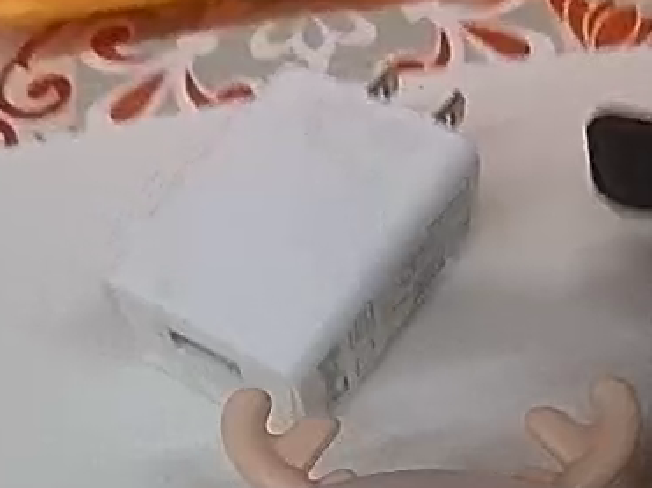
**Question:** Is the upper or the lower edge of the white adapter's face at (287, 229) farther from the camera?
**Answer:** Upper.

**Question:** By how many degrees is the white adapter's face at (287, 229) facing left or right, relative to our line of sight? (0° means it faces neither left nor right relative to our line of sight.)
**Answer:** Left by 8 deg.

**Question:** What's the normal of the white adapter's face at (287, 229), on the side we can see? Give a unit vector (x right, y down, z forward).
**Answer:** x=-0.09, y=-0.56, z=-0.82

